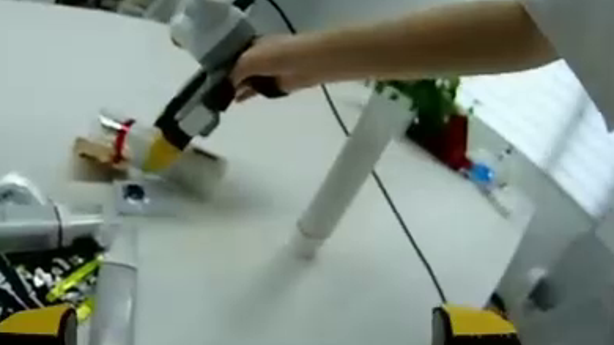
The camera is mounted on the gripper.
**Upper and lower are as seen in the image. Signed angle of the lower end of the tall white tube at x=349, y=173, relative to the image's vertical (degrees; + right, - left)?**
-32

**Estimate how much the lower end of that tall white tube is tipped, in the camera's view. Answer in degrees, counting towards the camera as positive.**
-19

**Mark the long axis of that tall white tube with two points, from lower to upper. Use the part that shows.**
x=297, y=252 and x=397, y=91

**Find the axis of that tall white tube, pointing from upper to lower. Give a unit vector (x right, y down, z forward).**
x=-0.47, y=0.80, z=0.37

